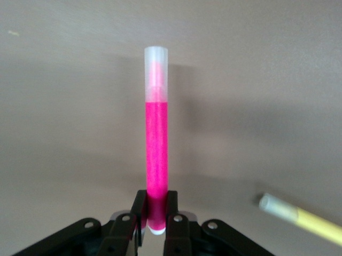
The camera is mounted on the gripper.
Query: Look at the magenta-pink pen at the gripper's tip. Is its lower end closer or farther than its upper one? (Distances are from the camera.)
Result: farther
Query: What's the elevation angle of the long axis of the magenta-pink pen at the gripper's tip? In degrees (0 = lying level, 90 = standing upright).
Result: 9 deg
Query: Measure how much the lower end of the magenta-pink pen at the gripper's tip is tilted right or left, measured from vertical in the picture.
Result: 1 deg right
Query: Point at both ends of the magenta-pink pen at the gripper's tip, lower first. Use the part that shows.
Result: (x=157, y=234) and (x=155, y=46)
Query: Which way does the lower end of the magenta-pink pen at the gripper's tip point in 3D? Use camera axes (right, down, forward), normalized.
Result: (0.00, 0.99, 0.10)
